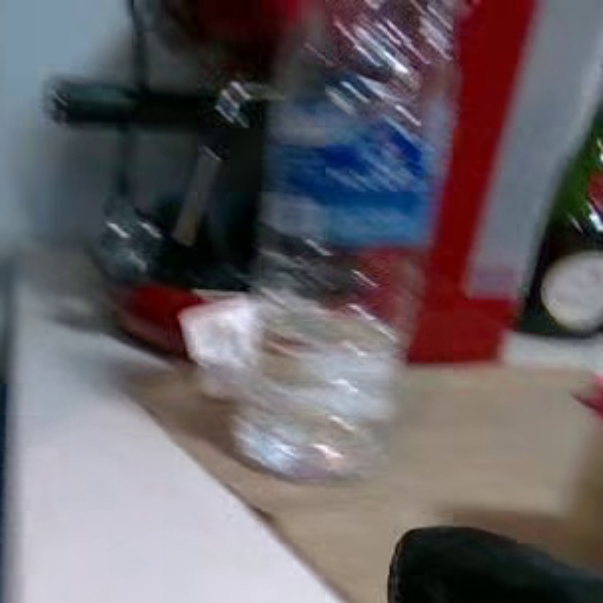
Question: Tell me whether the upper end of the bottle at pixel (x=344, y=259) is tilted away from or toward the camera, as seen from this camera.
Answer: toward

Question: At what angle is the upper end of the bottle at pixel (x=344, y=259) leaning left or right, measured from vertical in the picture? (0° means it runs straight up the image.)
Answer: 8° right

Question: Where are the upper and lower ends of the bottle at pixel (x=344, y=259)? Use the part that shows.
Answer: (x=380, y=0) and (x=312, y=482)

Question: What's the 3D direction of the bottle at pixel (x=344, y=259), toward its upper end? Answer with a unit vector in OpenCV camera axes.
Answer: x=0.09, y=-0.96, z=-0.26

